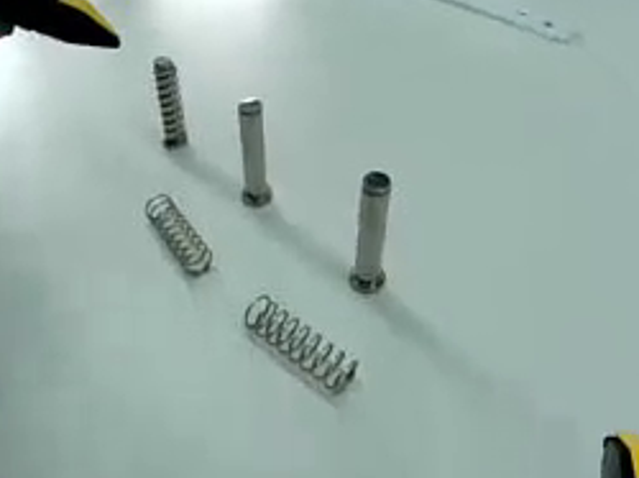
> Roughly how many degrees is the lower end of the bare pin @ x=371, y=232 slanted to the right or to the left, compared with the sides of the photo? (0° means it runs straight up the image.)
6 degrees left.
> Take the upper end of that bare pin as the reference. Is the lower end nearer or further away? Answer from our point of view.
Further away.
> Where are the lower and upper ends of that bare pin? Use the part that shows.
x=365, y=293 and x=377, y=171
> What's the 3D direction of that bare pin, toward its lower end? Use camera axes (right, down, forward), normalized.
[-0.01, 0.70, 0.71]
